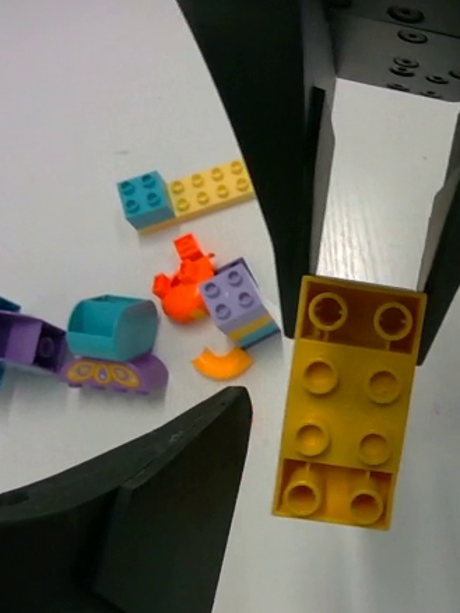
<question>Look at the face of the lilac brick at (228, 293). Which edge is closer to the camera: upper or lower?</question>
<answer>lower</answer>
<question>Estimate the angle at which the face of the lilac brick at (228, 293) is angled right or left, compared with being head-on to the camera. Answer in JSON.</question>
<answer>{"direction": "left", "degrees": 15}</answer>
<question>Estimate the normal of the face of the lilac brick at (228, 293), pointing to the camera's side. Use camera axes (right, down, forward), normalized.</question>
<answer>[-0.25, -0.32, -0.91]</answer>
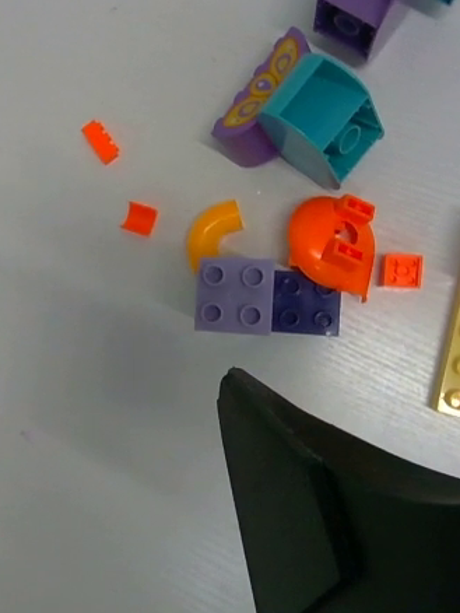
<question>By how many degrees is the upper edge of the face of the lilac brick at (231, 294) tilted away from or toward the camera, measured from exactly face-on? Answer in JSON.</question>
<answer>{"direction": "none", "degrees": 0}</answer>
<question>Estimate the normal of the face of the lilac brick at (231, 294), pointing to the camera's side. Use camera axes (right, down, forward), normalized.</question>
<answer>[-0.07, 0.02, -1.00]</answer>
